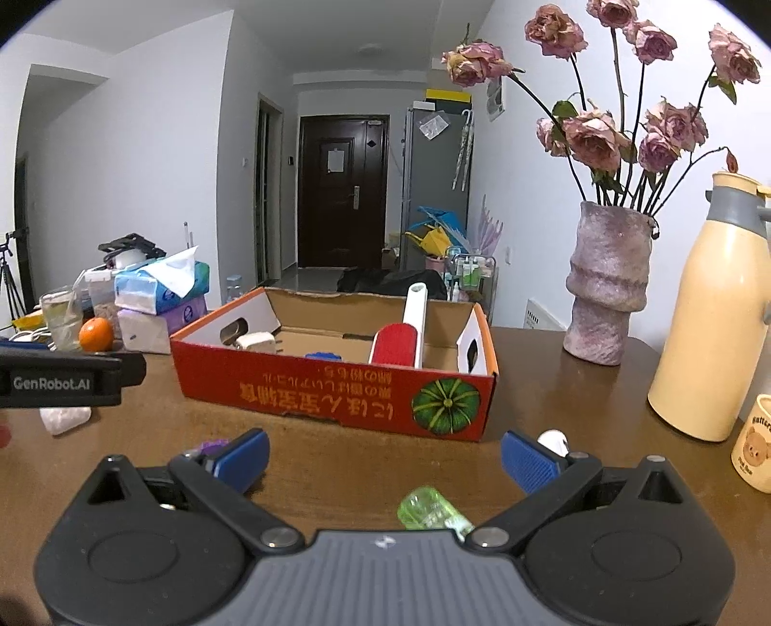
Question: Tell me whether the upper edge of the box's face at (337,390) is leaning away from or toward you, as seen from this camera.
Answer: toward me

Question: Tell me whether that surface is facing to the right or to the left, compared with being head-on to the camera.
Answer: to the left

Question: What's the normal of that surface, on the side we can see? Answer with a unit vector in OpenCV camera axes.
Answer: [-0.16, 0.33, -0.93]

